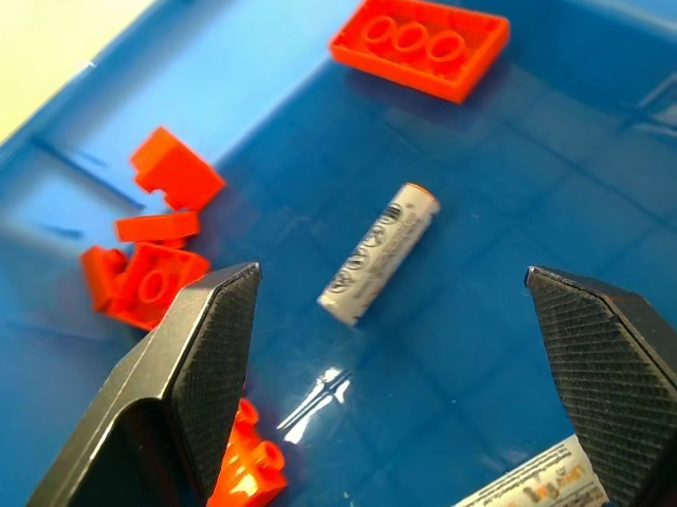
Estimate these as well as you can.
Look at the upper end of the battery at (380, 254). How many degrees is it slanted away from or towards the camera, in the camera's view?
7 deg away from the camera
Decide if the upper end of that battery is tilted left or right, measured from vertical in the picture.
right
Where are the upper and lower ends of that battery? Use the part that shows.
(426, 190) and (334, 316)
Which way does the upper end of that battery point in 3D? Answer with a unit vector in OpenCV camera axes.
x=0.59, y=-0.81, z=0.05
